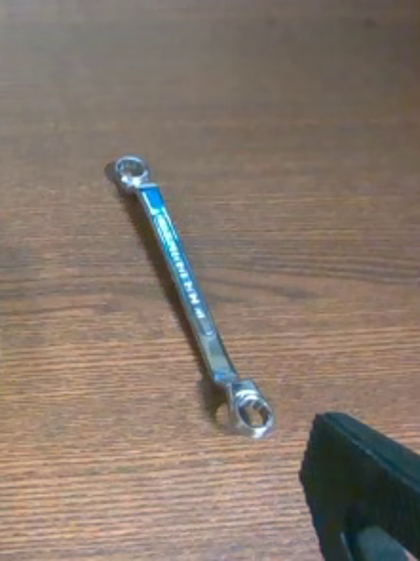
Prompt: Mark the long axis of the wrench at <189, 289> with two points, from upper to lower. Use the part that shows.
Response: <130, 152> and <252, 439>

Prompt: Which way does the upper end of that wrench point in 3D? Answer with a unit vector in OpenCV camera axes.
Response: x=-0.34, y=-0.80, z=0.49

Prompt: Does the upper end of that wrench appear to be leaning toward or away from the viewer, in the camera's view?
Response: Away

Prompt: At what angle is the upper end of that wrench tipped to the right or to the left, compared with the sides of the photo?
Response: Left by 23 degrees

